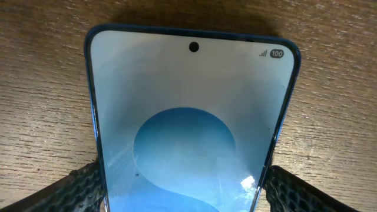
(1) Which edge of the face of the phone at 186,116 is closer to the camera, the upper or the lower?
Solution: The upper edge
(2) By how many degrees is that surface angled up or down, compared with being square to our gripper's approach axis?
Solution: Up by 2°
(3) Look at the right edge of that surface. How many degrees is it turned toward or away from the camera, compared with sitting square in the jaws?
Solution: 0°
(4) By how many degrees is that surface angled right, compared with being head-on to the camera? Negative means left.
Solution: -1
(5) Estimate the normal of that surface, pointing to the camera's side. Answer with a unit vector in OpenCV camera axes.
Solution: [0.00, 0.40, -0.92]
